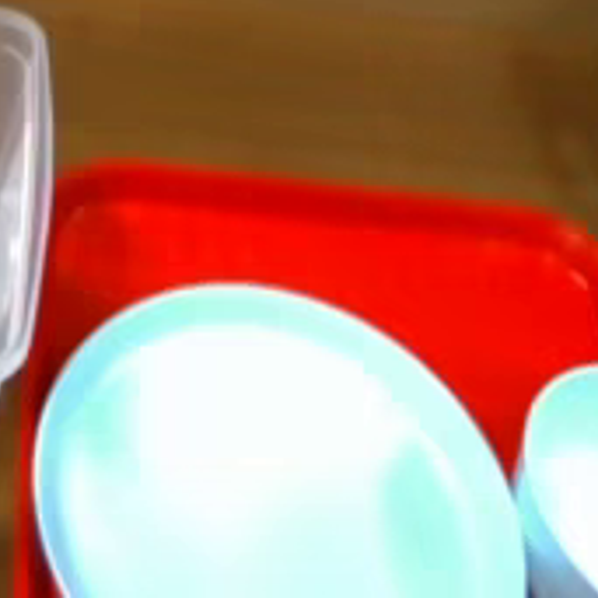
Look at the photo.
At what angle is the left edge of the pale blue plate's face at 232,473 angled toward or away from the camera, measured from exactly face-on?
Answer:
18° toward
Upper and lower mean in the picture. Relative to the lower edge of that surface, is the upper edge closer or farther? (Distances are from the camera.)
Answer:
farther
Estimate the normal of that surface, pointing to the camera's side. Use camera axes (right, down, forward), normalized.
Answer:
[0.30, -0.59, -0.75]
